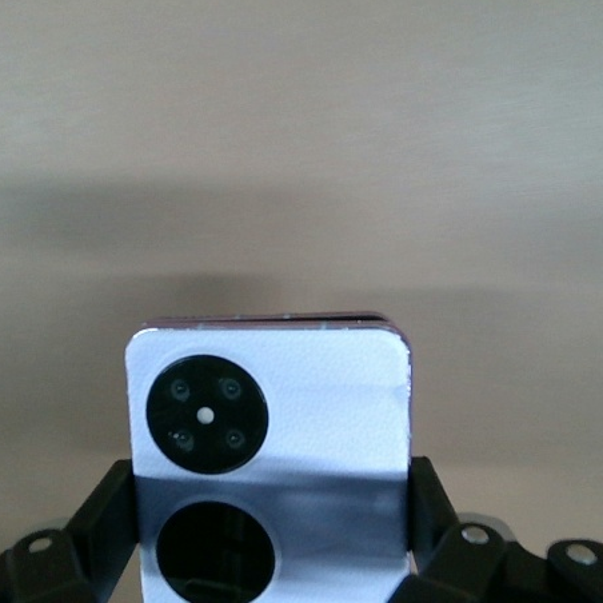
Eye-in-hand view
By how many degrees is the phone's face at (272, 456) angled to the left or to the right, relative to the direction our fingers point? left by 4°
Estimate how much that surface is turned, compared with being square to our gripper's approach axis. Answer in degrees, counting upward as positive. -1
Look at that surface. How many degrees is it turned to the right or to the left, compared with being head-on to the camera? left by 8°
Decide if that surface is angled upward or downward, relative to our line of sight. down
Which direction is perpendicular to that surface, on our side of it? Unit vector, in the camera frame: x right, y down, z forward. [-0.07, 0.16, -0.98]
